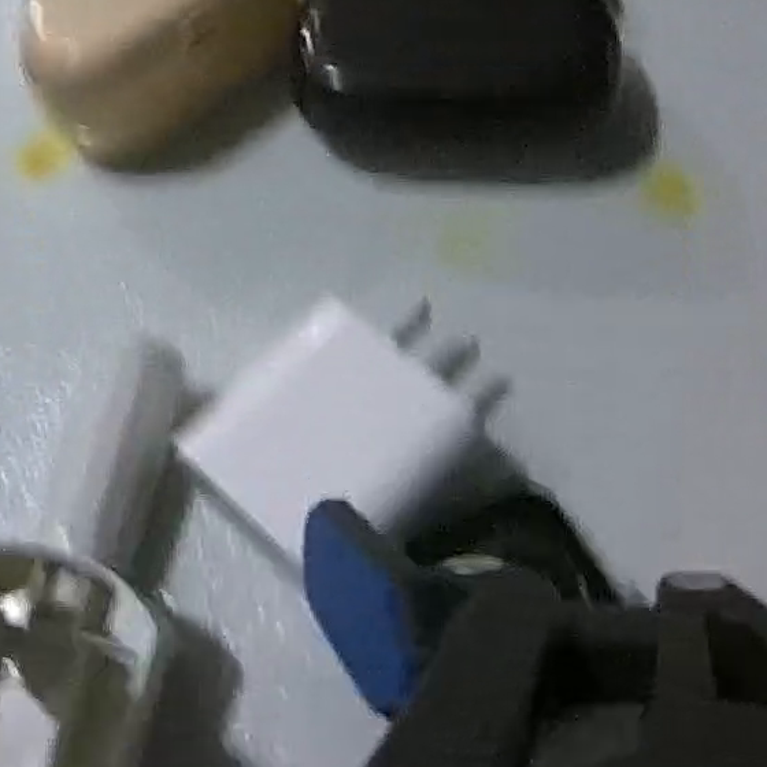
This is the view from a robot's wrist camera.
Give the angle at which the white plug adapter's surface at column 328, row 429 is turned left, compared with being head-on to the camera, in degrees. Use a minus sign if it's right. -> 3
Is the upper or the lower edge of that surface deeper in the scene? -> Upper
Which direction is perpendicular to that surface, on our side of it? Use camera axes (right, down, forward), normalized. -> [0.00, -0.44, -0.90]
